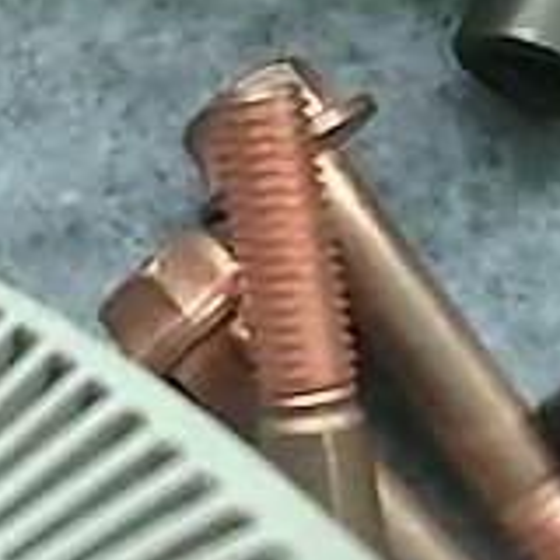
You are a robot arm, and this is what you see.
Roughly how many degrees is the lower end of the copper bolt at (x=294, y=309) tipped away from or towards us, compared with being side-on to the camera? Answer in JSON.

{"direction": "away", "degrees": 4}

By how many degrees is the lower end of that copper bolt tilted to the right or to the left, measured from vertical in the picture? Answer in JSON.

{"direction": "right", "degrees": 13}

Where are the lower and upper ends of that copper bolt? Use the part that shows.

(x=347, y=548) and (x=244, y=86)

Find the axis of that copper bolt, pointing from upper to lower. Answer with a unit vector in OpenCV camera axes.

x=0.20, y=0.98, z=0.04

